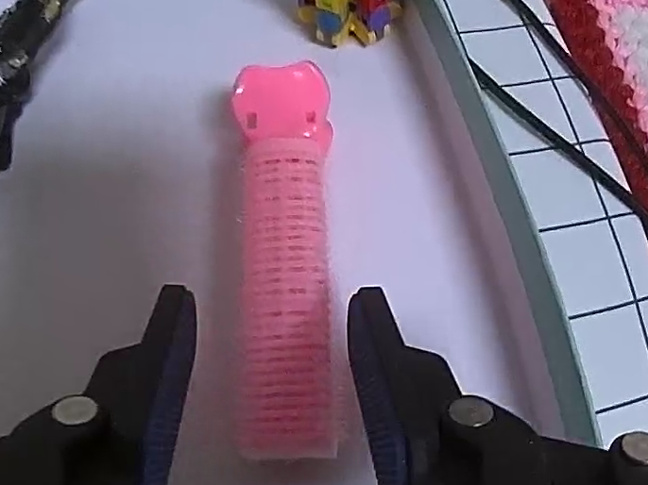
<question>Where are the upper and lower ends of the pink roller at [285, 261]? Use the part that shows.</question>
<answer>[281, 61] and [287, 461]</answer>
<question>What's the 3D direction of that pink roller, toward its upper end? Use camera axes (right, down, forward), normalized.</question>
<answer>[-0.05, -0.92, 0.40]</answer>
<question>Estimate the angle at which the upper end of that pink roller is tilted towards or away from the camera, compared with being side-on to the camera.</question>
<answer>Away from the camera by 24°</answer>
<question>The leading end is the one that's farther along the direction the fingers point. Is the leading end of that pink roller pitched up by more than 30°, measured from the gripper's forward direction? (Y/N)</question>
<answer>Y</answer>
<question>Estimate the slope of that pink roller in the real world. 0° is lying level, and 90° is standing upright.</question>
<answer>3°</answer>
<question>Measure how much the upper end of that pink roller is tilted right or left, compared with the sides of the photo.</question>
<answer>Left by 1°</answer>
